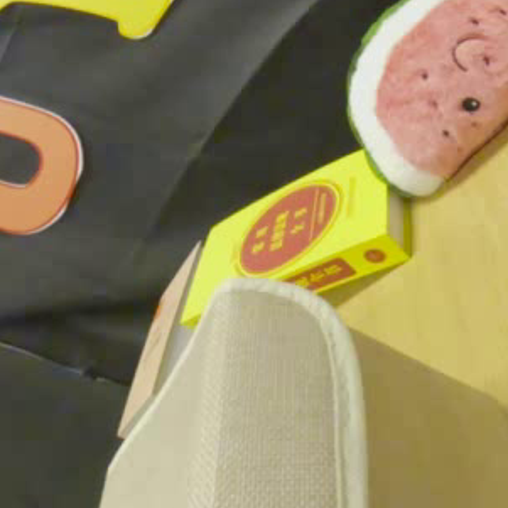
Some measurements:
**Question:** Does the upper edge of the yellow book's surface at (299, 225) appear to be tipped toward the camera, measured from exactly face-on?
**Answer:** Nope.

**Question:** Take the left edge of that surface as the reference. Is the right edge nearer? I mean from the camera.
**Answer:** Yep.

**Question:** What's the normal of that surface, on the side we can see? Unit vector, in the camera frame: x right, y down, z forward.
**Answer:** [-0.70, -0.55, -0.46]

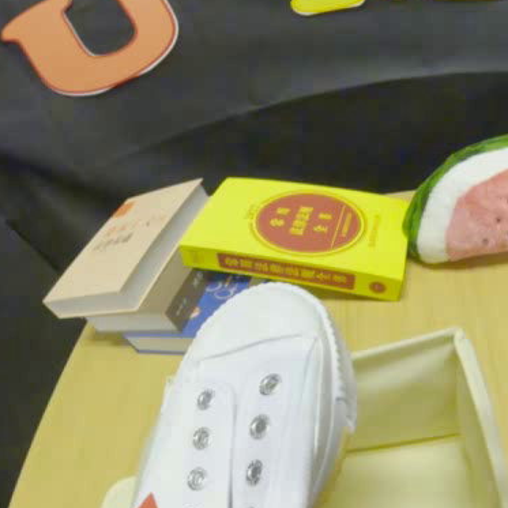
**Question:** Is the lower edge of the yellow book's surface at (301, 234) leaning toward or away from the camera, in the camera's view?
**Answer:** Toward.

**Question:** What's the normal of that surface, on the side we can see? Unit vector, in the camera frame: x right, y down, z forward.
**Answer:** [-0.11, -0.71, -0.69]

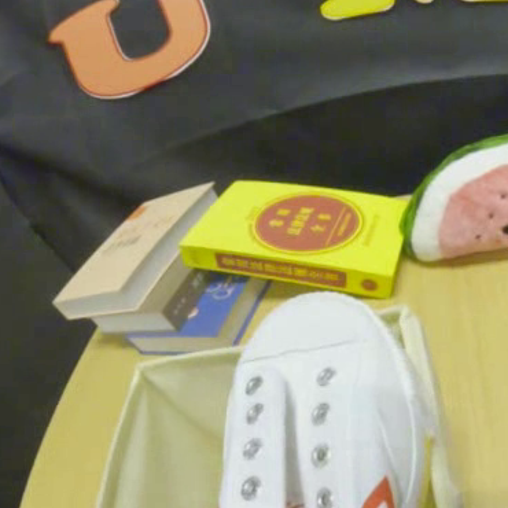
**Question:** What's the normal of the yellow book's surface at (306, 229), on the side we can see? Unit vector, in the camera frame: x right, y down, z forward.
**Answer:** [-0.15, -0.73, -0.66]

